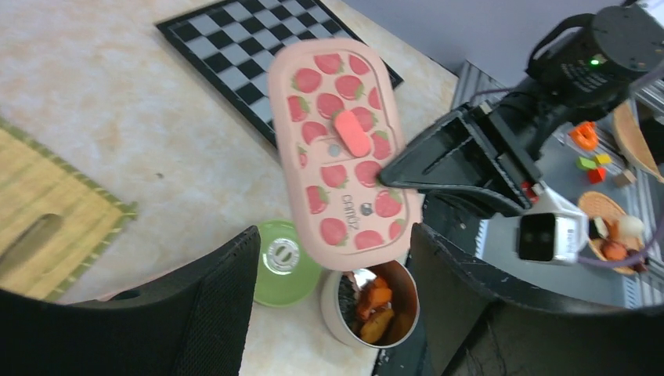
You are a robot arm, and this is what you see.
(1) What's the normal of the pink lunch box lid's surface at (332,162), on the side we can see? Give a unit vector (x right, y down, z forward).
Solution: [0.16, -0.13, -0.98]
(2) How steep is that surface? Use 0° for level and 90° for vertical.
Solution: 21 deg
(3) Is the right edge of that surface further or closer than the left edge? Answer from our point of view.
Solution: further
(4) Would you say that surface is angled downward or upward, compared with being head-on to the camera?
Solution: up
